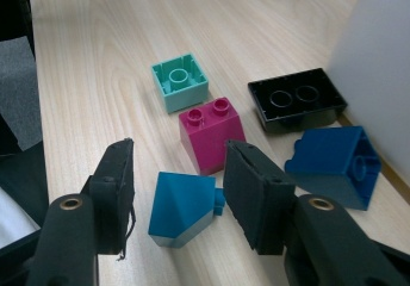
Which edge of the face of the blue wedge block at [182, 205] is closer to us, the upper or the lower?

The lower edge

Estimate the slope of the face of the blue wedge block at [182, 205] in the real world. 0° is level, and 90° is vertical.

2 deg

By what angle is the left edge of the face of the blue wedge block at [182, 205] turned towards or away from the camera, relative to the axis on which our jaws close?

Away from the camera by 7 deg

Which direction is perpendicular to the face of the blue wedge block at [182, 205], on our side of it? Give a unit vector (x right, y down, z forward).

x=0.04, y=-0.49, z=-0.87

